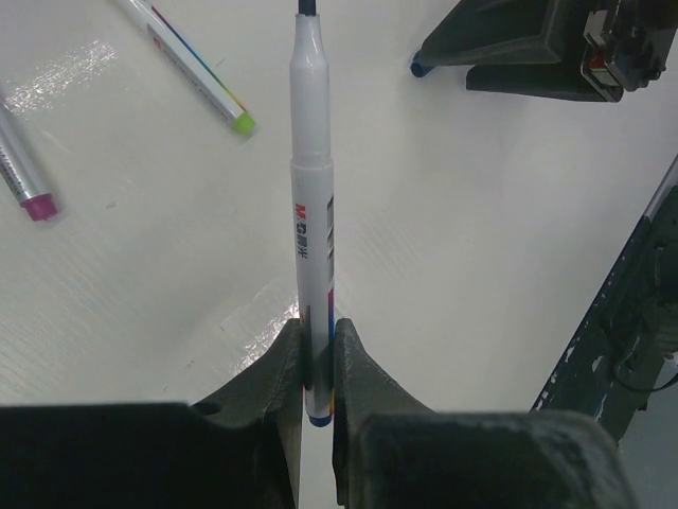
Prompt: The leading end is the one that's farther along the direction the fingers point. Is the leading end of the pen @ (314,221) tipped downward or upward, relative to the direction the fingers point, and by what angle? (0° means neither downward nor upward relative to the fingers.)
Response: Up by 74 degrees

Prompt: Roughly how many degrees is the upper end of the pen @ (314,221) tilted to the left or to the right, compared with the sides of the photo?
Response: Left by 1 degree

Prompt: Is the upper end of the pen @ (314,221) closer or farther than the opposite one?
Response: Closer

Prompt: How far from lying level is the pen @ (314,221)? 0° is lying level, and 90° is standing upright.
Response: 28 degrees

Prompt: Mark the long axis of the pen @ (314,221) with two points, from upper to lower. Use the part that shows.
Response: (309,0) and (319,426)

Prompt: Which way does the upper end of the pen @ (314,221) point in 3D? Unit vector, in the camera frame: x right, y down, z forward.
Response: (0.01, -0.85, -0.52)

